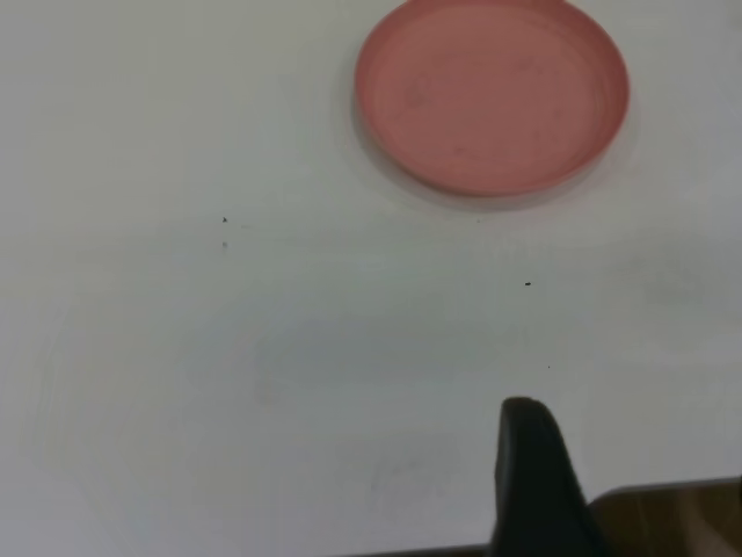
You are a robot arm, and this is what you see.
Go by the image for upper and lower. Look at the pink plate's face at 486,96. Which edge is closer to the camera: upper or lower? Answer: the lower edge
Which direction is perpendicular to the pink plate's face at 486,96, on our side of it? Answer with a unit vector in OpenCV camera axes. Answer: [-0.03, -0.43, -0.90]
